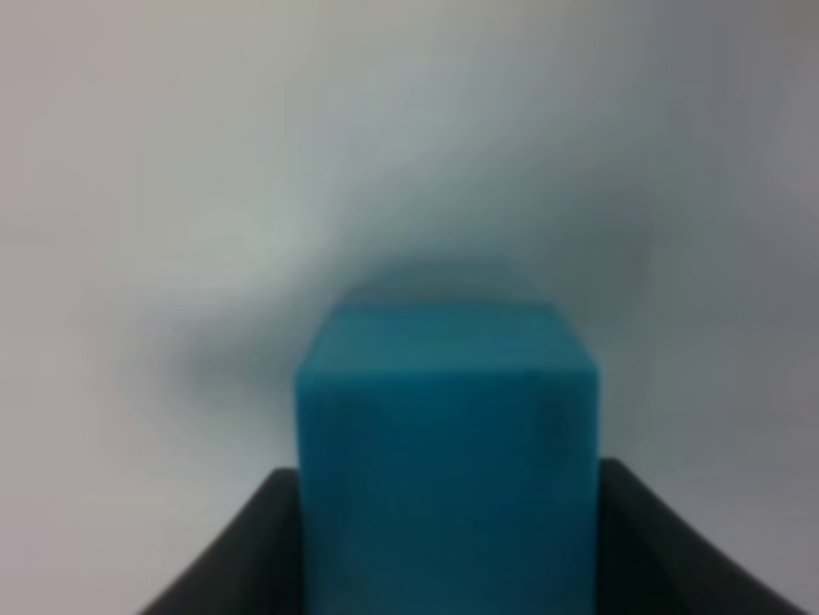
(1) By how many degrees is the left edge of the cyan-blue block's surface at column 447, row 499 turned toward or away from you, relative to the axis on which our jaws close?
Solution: 0°.
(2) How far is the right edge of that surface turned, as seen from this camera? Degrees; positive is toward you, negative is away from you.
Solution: -4
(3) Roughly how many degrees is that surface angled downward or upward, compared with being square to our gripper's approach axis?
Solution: 13° up.
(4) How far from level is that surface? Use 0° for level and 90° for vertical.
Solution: 4°.
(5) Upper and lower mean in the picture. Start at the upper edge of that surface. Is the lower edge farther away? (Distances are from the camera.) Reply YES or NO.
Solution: YES
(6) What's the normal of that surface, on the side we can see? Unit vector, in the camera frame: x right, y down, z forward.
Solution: [0.01, 0.15, -0.99]
